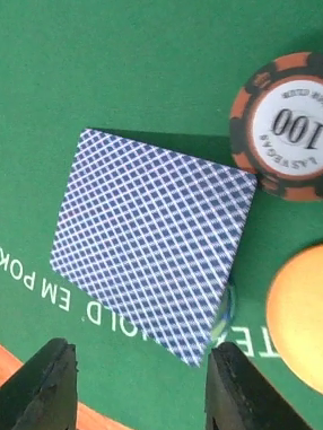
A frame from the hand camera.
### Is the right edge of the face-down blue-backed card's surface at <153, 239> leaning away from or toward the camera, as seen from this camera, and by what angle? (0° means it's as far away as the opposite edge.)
40° toward.

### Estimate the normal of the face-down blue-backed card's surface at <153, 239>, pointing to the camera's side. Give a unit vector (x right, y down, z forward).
(-0.63, -0.06, -0.78)

